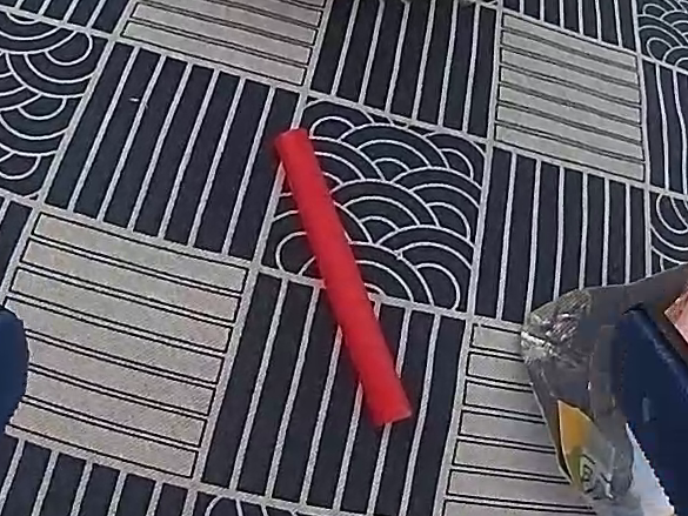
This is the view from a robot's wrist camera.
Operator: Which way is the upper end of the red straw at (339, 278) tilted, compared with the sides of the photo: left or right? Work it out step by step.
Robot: Ends: upper (283, 130); lower (396, 423)
Result: left
